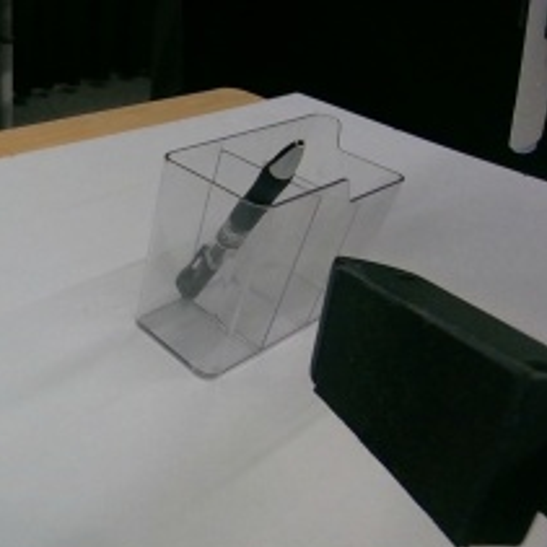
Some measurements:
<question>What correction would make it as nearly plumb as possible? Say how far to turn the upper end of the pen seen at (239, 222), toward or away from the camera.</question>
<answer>Turn it 12 degrees away from the camera</answer>
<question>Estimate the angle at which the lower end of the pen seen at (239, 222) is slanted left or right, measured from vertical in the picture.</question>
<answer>38 degrees left</answer>
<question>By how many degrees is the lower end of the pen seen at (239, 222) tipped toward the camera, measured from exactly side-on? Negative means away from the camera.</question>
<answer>-38</answer>
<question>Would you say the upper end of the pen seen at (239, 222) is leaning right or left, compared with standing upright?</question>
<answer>Right</answer>
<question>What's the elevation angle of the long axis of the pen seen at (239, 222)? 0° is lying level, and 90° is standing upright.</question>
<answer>69 degrees</answer>
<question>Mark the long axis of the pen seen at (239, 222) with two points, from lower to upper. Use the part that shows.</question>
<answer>(181, 296) and (303, 142)</answer>
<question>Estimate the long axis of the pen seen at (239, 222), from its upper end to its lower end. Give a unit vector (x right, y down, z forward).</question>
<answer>x=-0.52, y=0.58, z=0.63</answer>
